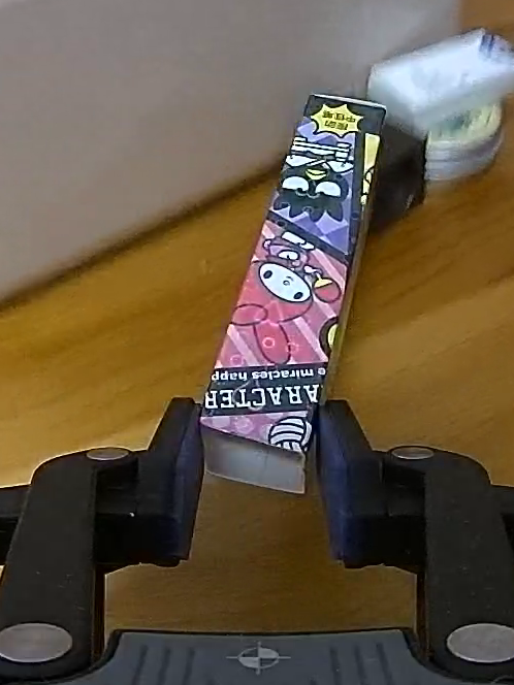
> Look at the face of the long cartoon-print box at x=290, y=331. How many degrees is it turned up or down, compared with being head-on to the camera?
Up by 38 degrees.
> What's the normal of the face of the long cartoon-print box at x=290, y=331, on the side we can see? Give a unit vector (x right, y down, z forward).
x=-0.02, y=-0.61, z=-0.79
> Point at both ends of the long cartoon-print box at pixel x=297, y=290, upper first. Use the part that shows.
x=346, y=96 and x=245, y=482
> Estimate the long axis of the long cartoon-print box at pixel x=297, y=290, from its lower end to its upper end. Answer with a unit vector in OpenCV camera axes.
x=0.23, y=-0.78, z=0.58
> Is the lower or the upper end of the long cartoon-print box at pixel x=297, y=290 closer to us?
Lower.
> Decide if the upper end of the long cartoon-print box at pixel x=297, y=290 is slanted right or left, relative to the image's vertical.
Right.
